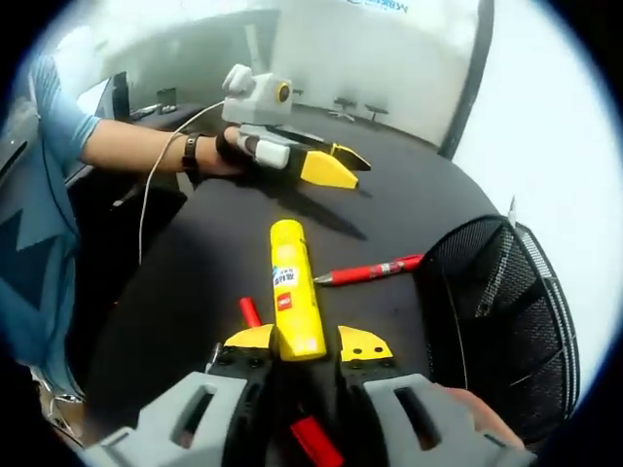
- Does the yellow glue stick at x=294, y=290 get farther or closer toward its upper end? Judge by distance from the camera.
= Farther
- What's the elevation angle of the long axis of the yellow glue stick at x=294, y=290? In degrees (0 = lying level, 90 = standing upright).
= 2 deg
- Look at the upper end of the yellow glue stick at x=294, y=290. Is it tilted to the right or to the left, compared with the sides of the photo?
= Left
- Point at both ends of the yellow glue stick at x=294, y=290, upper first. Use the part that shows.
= x=284, y=220 and x=305, y=360
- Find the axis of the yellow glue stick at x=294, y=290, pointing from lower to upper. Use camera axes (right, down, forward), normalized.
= x=-0.17, y=-0.73, z=0.66
